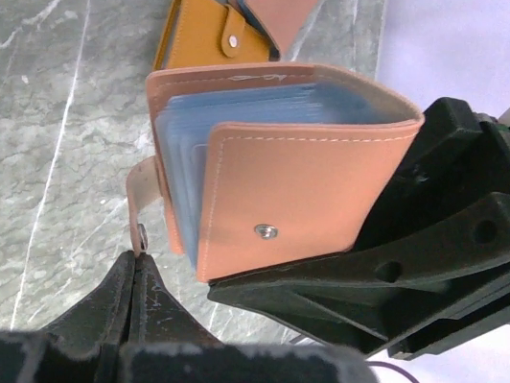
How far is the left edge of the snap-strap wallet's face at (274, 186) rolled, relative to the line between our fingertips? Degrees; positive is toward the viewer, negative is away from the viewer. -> -6
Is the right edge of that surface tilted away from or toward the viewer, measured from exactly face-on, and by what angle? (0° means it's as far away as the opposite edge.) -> away by 6°
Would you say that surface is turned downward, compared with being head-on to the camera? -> yes
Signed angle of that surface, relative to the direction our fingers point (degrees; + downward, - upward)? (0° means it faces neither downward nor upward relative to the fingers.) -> 3
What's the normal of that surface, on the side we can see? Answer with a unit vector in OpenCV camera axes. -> x=0.04, y=0.77, z=-0.64
